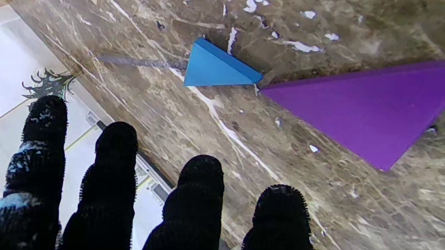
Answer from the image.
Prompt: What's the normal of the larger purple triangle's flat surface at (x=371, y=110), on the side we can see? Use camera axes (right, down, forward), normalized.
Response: (-0.66, 0.54, -0.52)

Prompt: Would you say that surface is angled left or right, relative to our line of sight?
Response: Left.

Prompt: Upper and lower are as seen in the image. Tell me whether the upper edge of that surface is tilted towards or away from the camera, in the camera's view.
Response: Towards.

